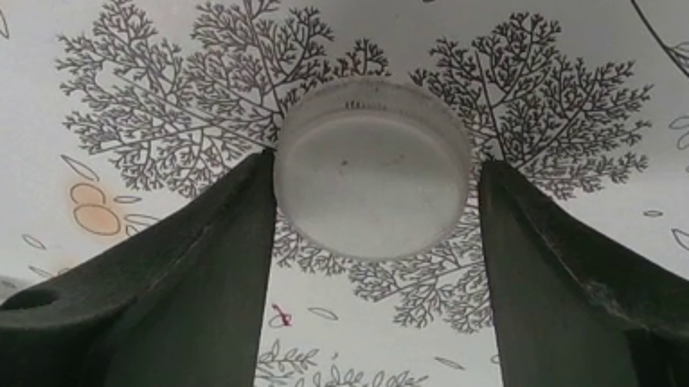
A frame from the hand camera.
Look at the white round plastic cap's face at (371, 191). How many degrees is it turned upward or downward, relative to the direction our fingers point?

Up by 23 deg

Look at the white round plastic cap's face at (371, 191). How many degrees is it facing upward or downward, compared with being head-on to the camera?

Down by 36 deg

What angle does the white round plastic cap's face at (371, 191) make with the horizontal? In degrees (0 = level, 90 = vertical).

6 deg

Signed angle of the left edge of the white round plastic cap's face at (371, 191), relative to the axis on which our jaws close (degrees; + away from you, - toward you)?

4

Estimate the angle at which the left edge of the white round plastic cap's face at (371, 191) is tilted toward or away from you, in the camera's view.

Away by 6 deg

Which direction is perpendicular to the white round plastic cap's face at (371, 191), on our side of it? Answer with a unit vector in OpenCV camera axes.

x=-0.12, y=0.58, z=-0.81

